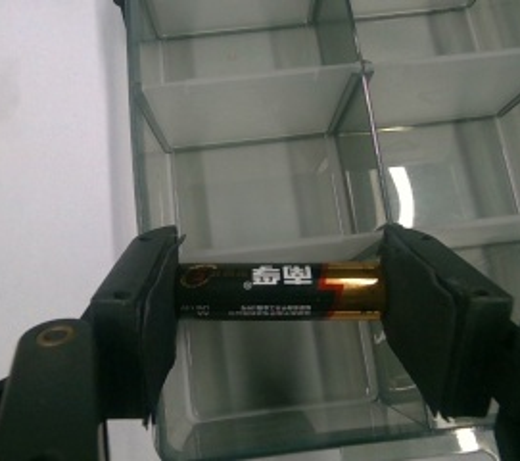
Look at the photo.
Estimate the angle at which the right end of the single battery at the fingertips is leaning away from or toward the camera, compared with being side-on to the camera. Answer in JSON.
{"direction": "none", "degrees": 0}
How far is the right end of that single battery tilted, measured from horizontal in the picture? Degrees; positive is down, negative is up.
0
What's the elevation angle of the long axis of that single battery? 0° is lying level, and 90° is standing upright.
4 degrees
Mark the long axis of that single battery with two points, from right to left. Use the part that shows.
(x=383, y=291) and (x=177, y=293)
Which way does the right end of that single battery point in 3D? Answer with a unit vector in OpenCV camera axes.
x=1.00, y=-0.02, z=-0.04
